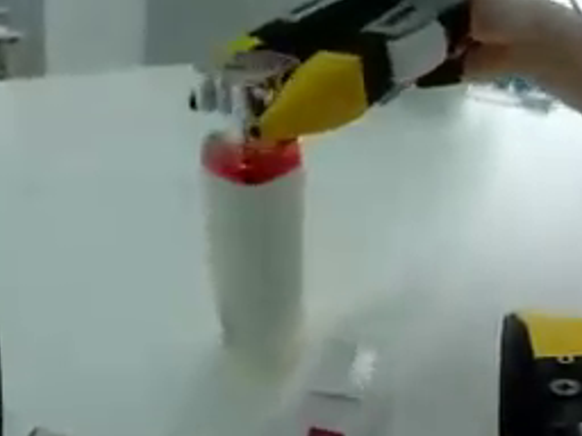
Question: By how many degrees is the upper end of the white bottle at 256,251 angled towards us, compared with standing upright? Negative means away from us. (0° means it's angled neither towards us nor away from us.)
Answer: 2

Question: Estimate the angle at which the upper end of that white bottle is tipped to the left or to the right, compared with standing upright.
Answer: 8 degrees to the left

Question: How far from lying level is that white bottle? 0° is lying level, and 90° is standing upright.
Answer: 81 degrees

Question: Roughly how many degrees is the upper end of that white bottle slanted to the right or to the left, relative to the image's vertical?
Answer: 5 degrees to the left

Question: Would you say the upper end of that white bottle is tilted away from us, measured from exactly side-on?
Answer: No

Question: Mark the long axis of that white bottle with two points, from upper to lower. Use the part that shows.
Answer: 246,131 and 267,370

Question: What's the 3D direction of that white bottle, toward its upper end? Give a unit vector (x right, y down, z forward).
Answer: (-0.05, -0.88, -0.47)

